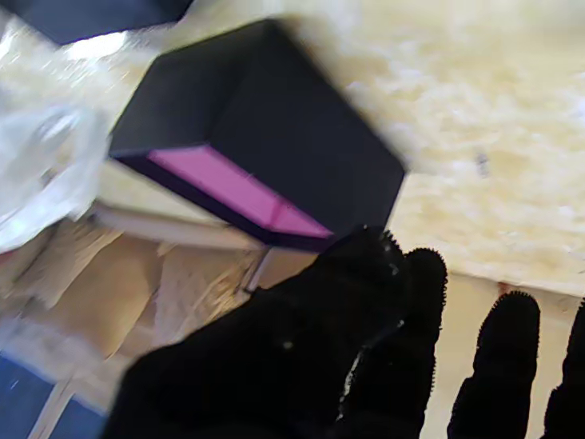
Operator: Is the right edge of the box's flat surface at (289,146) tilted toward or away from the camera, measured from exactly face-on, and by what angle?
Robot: 38° away.
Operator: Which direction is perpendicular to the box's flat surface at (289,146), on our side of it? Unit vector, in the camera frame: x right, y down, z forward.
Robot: (0.62, 0.04, -0.78)
